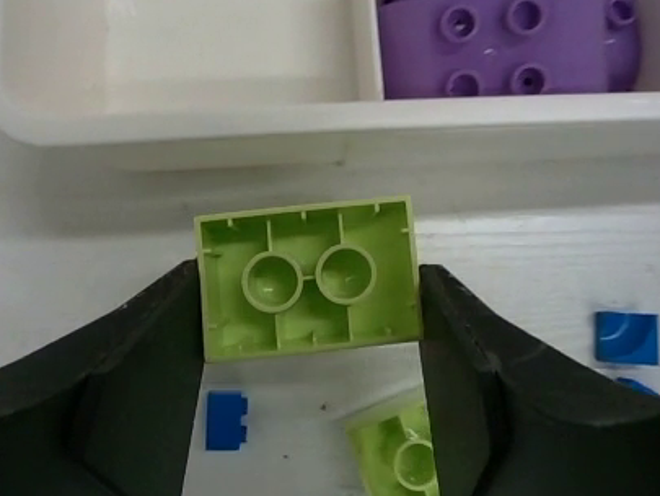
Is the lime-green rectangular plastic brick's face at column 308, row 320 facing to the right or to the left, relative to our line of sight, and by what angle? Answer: To the left by 3 degrees.
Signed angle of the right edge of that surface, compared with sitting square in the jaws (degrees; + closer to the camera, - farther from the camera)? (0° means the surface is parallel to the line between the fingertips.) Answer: -1
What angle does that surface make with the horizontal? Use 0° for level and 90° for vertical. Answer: 5 degrees.
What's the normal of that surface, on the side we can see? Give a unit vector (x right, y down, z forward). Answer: (-0.02, -0.06, -1.00)
